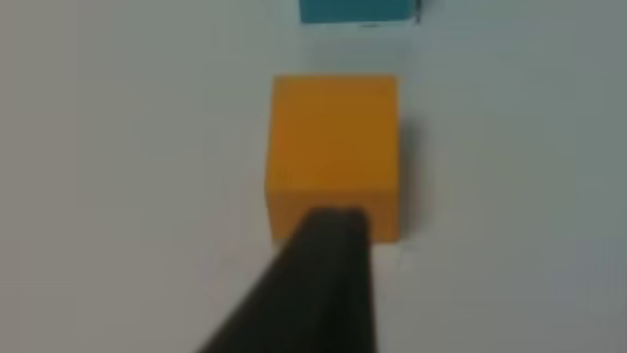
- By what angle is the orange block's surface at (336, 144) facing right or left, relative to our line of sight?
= 1° left
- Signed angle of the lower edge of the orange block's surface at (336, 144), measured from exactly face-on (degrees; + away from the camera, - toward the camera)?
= -28
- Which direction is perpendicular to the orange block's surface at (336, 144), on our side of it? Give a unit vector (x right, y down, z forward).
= (-0.04, -0.44, -0.90)
